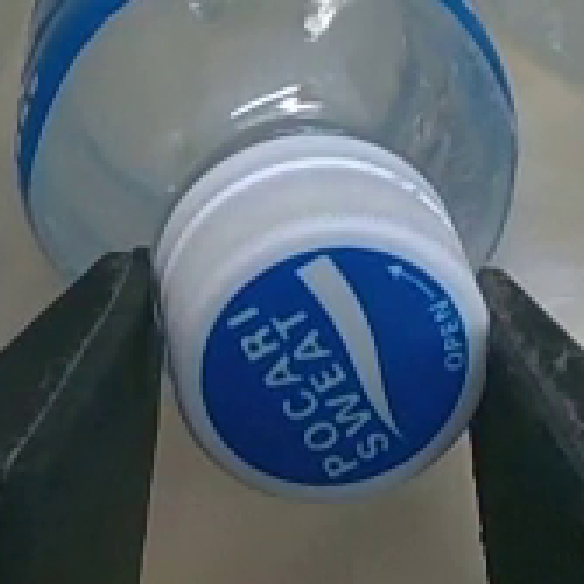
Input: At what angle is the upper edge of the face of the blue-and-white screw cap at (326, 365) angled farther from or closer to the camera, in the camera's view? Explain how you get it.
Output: Normal (right, down, forward): x=0.09, y=0.35, z=-0.93
Result: Closer by 24°
